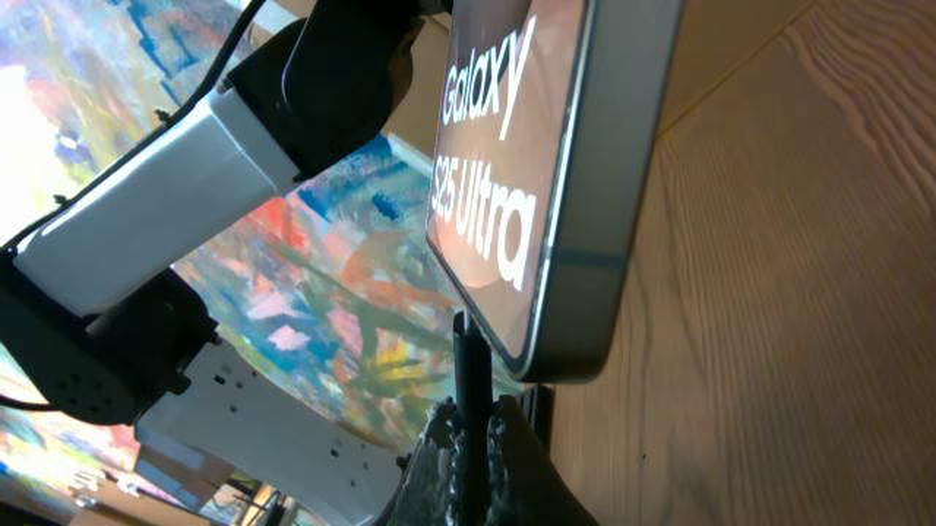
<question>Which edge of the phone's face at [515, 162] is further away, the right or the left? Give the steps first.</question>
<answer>Normal (right, down, forward): [-0.97, -0.10, -0.23]
Result: the left edge</answer>
